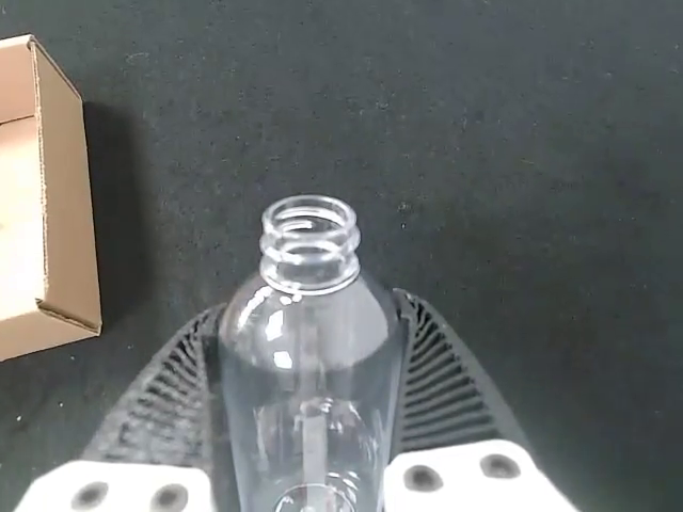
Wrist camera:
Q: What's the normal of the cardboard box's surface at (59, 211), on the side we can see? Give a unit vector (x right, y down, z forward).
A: (0.97, -0.22, 0.08)
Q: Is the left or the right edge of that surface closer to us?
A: Left.
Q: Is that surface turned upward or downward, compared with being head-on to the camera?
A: Up.
